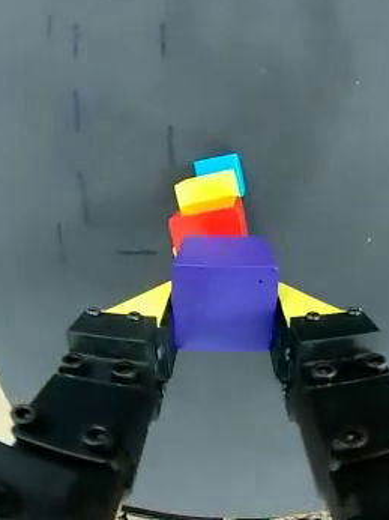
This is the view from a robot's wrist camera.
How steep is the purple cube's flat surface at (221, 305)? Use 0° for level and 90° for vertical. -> 2 degrees
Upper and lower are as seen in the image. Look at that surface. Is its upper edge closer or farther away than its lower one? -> Closer
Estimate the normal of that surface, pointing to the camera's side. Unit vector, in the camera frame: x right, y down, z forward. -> (-0.13, 0.33, -0.93)
